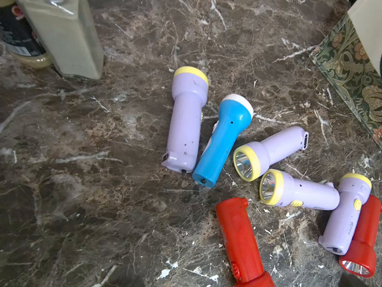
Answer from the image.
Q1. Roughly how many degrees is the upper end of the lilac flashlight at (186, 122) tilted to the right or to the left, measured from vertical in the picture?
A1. right by 7°

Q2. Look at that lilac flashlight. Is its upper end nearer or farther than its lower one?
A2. farther

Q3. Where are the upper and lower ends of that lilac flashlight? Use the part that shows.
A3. (193, 67) and (180, 172)

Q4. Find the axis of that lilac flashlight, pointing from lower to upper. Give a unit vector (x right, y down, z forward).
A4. [0.12, -0.92, 0.37]

